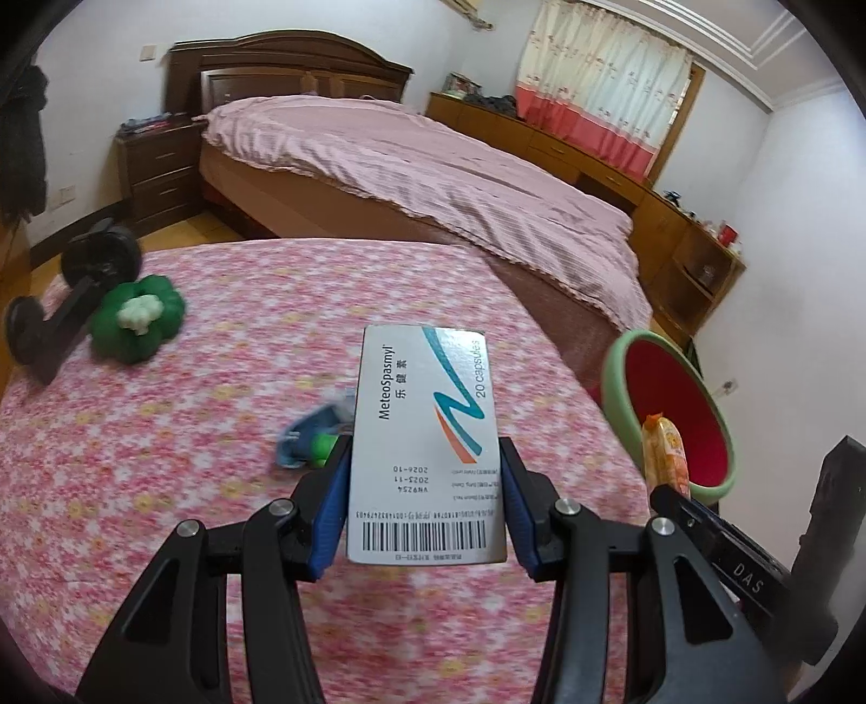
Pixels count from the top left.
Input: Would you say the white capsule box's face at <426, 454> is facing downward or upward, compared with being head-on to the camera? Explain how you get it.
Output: Normal (right, down, forward): [0.15, -0.57, -0.81]
Result: Upward.
